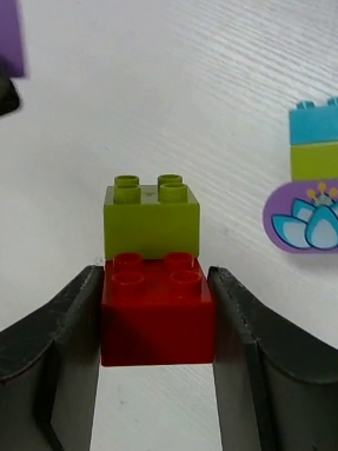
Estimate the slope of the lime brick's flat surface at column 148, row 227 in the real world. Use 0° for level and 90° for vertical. 33 deg
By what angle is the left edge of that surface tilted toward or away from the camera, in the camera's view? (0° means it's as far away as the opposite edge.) 2 deg toward
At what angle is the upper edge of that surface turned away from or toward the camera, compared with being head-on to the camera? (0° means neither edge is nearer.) 16 deg toward
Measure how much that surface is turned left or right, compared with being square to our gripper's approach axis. 5 deg right
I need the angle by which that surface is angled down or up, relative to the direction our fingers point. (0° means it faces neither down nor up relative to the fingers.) 35 deg up
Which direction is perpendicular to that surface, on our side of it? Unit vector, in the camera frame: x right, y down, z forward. (0.08, 0.26, -0.96)
